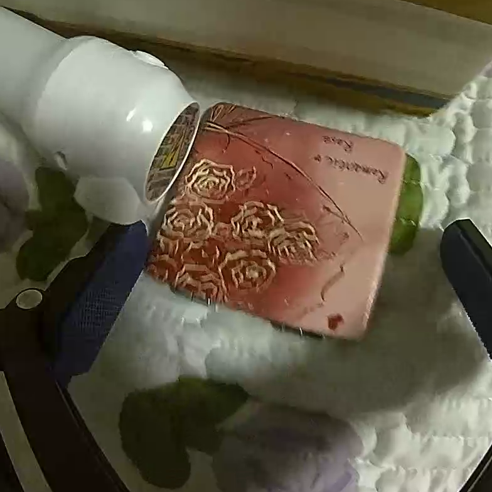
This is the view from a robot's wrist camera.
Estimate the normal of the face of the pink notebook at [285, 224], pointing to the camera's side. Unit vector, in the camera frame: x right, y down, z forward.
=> x=-0.15, y=-0.16, z=-0.98
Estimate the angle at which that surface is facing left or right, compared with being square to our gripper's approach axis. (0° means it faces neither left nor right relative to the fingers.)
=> left by 3°
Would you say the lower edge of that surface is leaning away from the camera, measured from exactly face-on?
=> no
